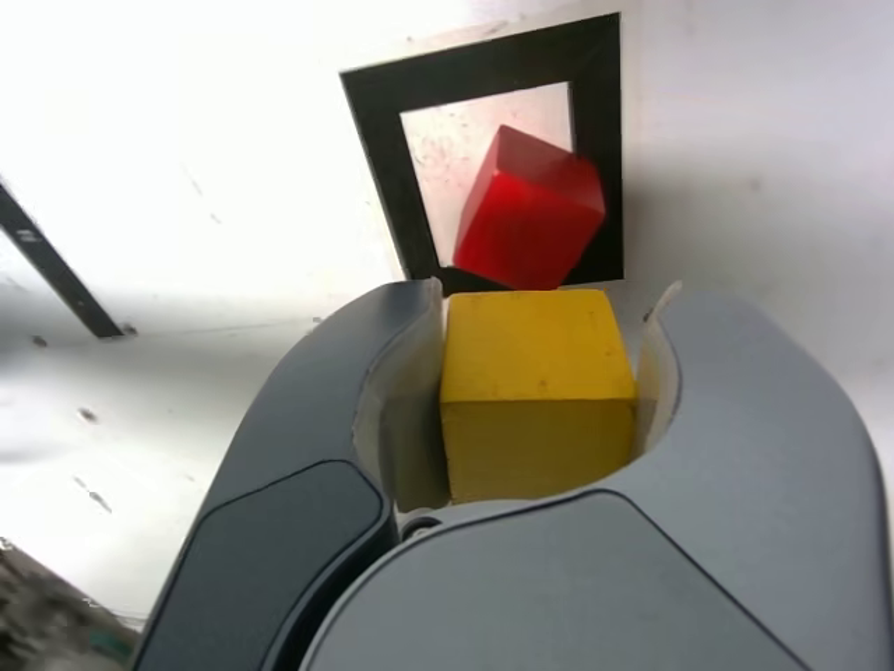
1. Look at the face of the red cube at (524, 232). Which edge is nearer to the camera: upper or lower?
The upper edge
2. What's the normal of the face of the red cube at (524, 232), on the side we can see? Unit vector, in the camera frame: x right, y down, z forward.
x=-0.11, y=0.68, z=-0.72
